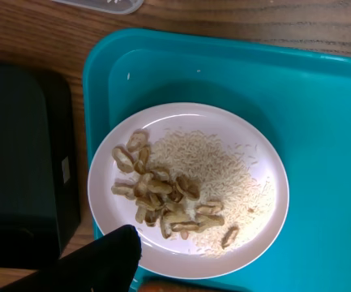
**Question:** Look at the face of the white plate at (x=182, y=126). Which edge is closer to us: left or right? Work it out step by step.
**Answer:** Normal (right, down, forward): x=-0.21, y=0.28, z=-0.94
Result: right

